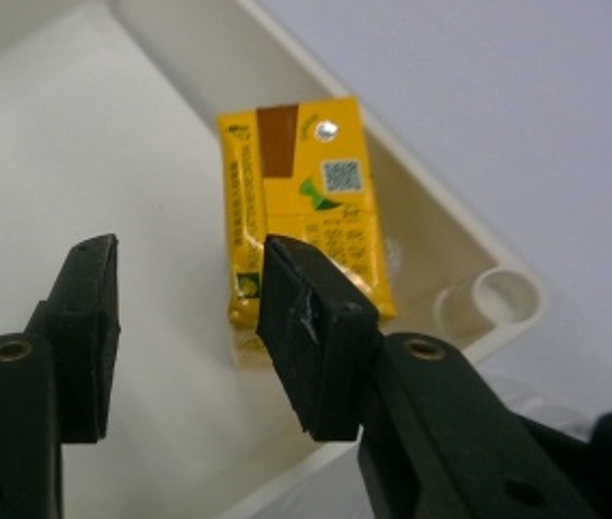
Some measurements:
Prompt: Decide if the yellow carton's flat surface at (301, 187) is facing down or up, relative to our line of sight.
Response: up

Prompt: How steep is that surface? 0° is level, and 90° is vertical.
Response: 4 degrees

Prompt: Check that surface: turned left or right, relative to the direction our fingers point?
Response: left

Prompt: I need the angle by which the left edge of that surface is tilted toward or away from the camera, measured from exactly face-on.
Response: toward the camera by 2 degrees

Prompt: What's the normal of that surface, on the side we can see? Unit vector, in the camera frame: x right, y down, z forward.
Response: [0.05, -0.27, -0.96]

